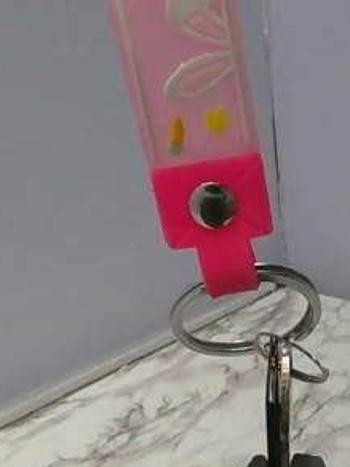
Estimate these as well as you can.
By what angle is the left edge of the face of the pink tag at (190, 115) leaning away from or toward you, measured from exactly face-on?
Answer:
Away by 4°
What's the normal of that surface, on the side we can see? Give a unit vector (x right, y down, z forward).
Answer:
[-0.09, 0.23, -0.97]
